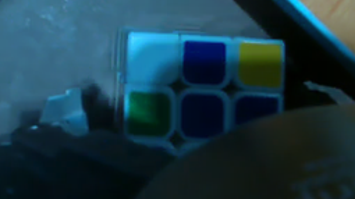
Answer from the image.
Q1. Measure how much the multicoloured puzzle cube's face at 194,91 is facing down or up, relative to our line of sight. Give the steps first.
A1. Normal (right, down, forward): (0.19, 0.17, -0.97)
Result: 9 deg down

